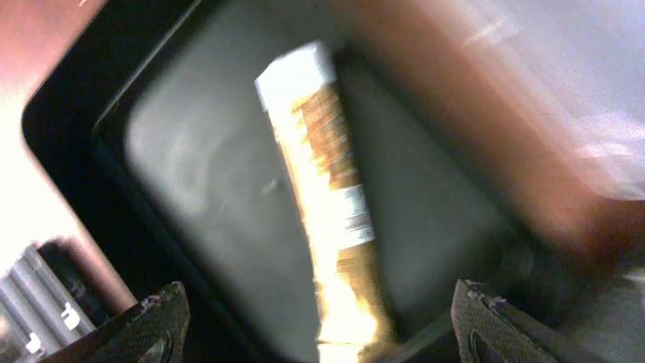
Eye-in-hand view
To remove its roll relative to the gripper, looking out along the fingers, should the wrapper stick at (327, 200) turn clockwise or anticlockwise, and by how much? turn it clockwise by 16 deg
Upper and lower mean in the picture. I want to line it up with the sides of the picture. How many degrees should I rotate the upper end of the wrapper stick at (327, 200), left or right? turn it right by 14 deg
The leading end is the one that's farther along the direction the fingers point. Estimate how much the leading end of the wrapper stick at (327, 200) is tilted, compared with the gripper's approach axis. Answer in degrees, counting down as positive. -63
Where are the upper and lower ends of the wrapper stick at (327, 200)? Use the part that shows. (289, 48) and (367, 361)
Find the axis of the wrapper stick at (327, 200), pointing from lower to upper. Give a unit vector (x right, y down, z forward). (-0.24, -0.97, 0.01)
